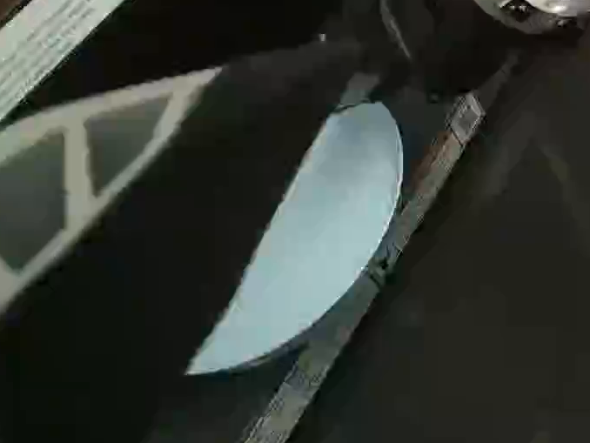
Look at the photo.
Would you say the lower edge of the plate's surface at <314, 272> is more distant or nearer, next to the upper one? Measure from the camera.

Nearer

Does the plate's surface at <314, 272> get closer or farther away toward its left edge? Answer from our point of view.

Farther away

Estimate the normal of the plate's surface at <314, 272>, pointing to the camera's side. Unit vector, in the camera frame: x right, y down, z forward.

[-0.59, -0.56, -0.59]

